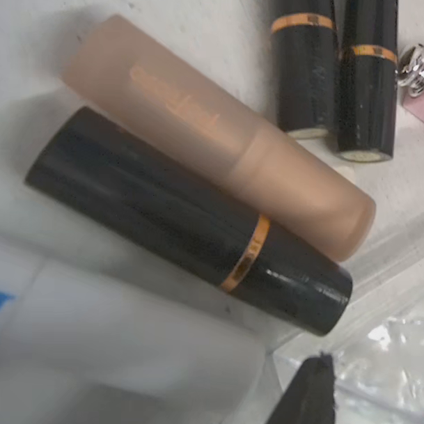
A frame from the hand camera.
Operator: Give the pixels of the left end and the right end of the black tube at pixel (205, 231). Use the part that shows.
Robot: (50, 140) and (342, 314)
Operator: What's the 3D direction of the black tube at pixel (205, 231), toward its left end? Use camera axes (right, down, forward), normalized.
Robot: (-0.83, -0.52, -0.20)
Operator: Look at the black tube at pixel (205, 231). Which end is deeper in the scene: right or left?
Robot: right
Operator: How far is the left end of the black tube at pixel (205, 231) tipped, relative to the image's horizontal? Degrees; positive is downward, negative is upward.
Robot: -31
